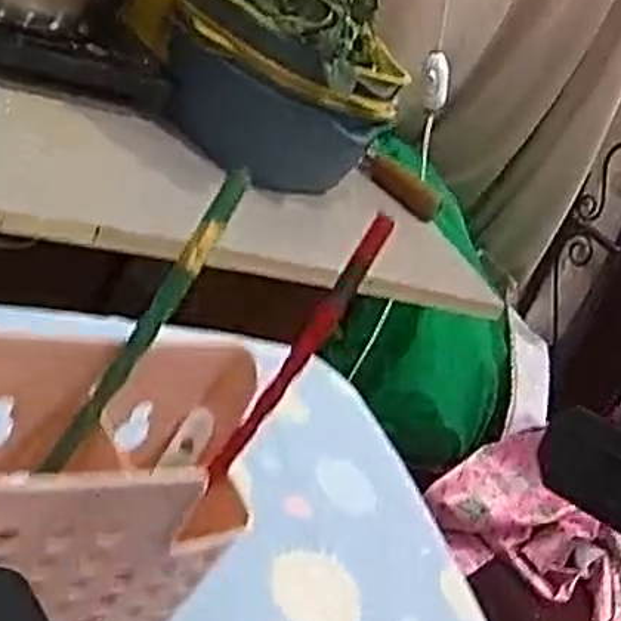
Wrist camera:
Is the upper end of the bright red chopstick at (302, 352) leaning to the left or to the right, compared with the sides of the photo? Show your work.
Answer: Ends: upper (390, 216); lower (205, 482)
Result: Right.
